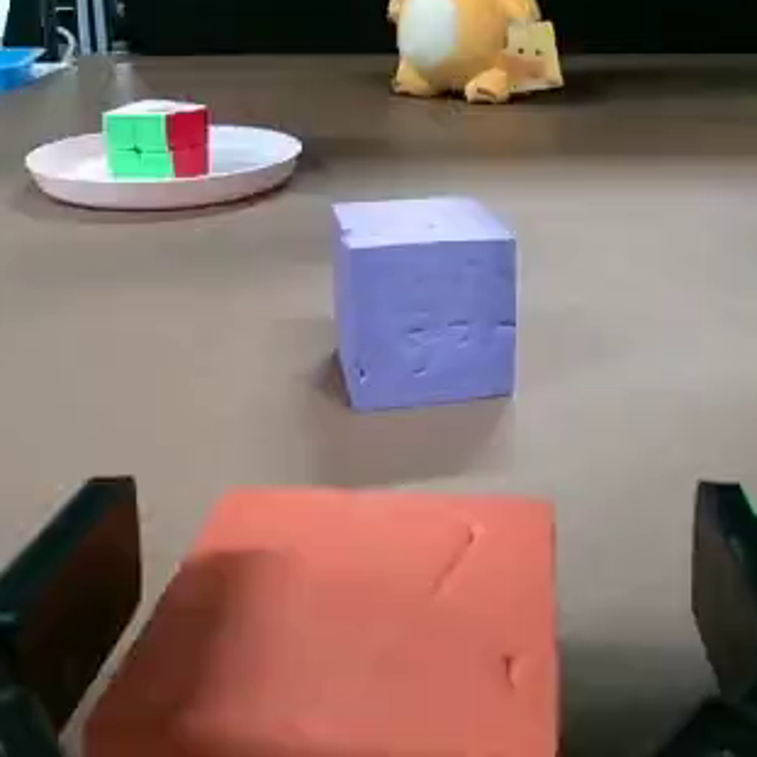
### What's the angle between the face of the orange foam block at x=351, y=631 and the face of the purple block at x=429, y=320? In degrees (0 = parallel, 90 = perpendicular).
89°

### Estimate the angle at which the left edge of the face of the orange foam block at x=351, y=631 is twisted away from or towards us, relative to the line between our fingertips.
1° towards us

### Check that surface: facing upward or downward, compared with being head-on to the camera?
upward

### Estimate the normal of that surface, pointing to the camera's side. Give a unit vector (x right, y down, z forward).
x=-0.02, y=-0.90, z=-0.44

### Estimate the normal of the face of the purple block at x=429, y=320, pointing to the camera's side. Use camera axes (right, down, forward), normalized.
x=0.15, y=0.44, z=-0.89

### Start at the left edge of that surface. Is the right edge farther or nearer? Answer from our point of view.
farther

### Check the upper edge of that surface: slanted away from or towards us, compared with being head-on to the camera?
towards us

